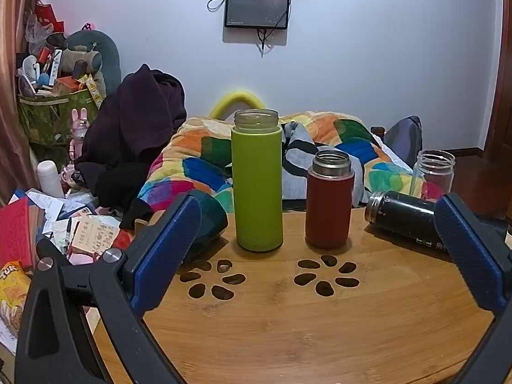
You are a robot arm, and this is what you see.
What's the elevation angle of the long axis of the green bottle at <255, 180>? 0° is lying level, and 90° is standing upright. 88°
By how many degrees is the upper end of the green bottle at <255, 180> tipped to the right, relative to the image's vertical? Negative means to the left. -3
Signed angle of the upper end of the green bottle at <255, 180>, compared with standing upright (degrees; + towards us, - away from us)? -2
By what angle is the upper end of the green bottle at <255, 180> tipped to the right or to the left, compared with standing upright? 1° left
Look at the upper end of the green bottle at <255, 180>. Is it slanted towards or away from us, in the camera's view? Towards
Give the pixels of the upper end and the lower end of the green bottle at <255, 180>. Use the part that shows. <254, 109> and <260, 251>
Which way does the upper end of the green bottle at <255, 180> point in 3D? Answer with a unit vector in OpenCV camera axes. (-0.04, -0.91, -0.42)
